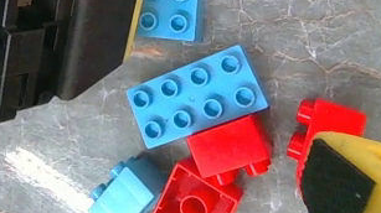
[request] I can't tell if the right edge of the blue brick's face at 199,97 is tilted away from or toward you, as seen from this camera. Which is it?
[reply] Toward
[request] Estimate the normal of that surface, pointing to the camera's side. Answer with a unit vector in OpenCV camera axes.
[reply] (-0.24, 0.06, -0.97)
